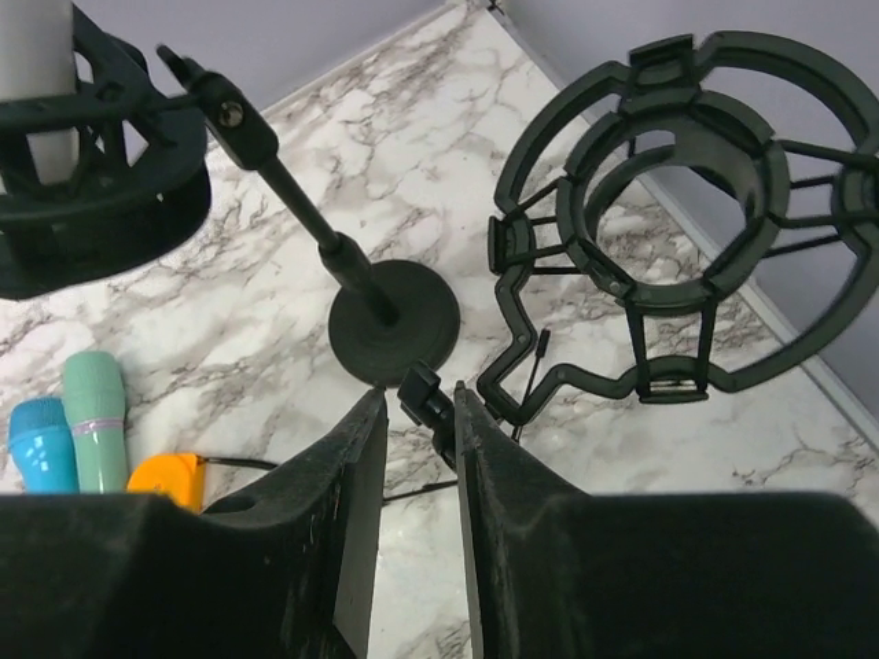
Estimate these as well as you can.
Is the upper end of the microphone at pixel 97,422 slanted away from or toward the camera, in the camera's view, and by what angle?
13 degrees away.
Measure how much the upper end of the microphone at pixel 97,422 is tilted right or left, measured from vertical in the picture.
8 degrees left.
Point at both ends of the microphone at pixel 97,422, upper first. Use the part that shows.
87,351 and 107,494
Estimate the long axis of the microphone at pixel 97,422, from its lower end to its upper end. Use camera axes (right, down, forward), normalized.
x=-0.28, y=-0.93, z=0.25
